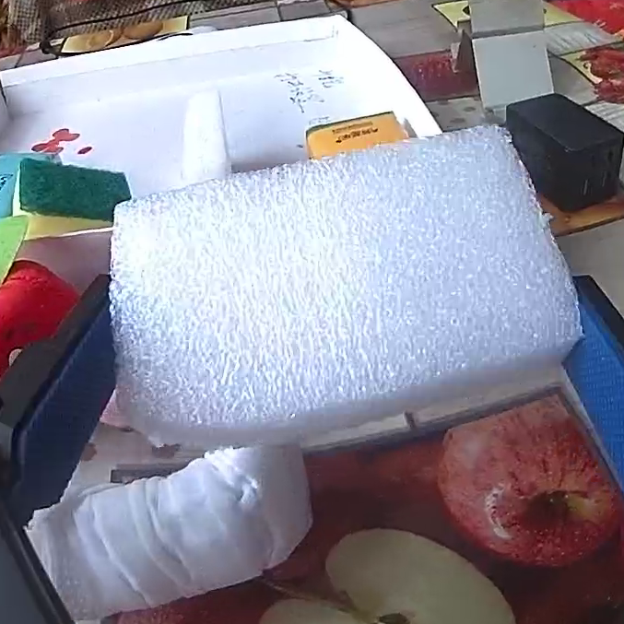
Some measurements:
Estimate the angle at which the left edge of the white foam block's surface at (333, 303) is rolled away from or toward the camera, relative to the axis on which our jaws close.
0°
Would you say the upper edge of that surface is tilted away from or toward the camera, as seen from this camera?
away
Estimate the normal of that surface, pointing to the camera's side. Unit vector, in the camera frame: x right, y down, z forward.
[-0.05, -0.27, -0.96]
